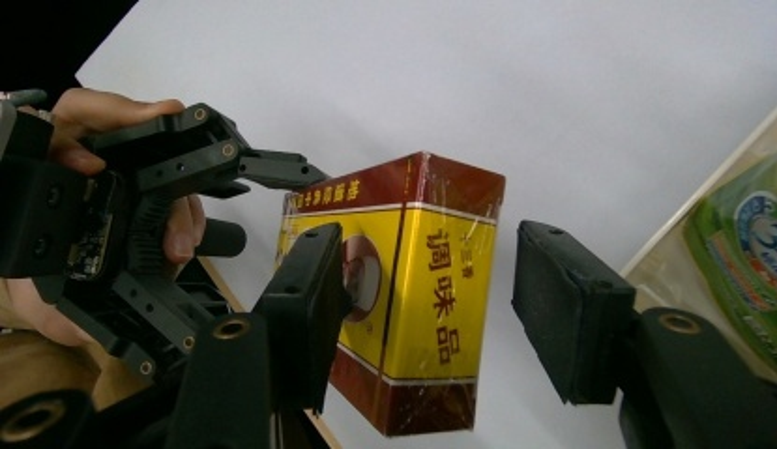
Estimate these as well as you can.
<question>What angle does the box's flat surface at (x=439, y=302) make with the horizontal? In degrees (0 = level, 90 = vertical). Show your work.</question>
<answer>Normal (right, down, forward): [0.25, 0.01, -0.97]
Up: [-0.32, -0.25, -0.91]
Result: 37°.</answer>
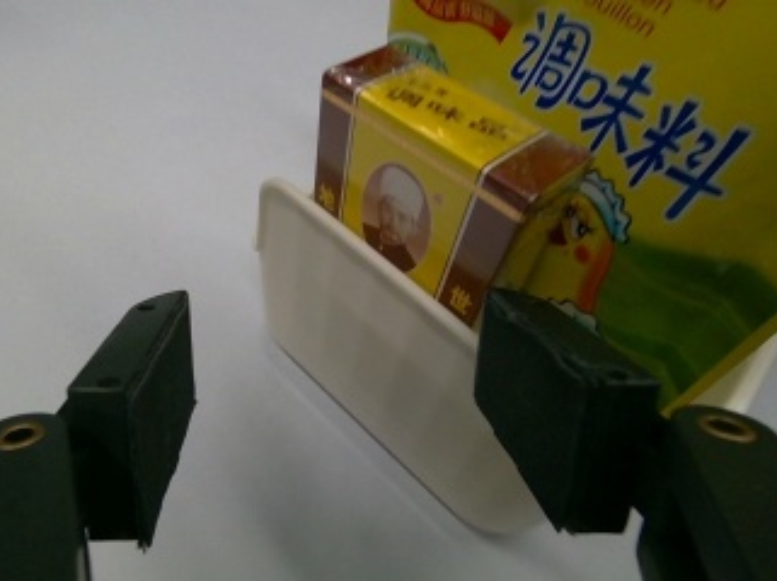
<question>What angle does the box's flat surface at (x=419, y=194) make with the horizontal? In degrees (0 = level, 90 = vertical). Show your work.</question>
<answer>Normal (right, down, forward): [-0.62, 0.47, -0.62]
Up: [0.21, -0.65, -0.73]
Result: 89°.</answer>
